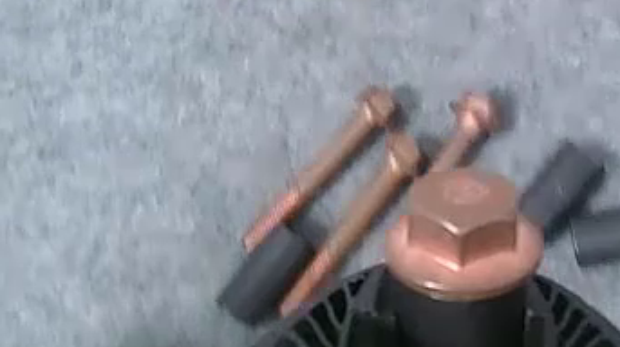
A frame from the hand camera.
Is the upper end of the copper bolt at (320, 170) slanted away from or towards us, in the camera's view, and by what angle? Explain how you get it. Ends: upper (391, 94); lower (245, 249)
Axis, lower to upper (right, down, forward): x=0.67, y=-0.73, z=-0.10
Result: 5° towards
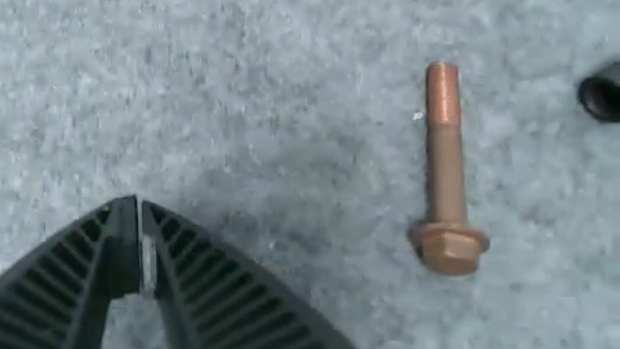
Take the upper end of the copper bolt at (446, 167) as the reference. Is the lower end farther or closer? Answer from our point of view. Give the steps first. Ends: lower (452, 274); upper (441, 63)
Axis, upper to lower (right, down, forward): x=-0.09, y=0.84, z=-0.53
Result: closer
